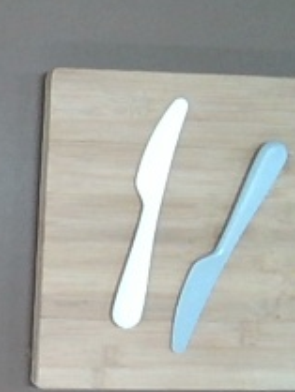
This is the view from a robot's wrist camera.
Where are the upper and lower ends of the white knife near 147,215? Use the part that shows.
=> 170,97 and 125,328
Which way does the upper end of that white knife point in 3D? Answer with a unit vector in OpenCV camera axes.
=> x=0.16, y=-0.98, z=0.10
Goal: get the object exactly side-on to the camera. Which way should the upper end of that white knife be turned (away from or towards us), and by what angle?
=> Turn it 5 degrees towards us
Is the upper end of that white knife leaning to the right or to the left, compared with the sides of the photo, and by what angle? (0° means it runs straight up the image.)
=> 11 degrees to the right
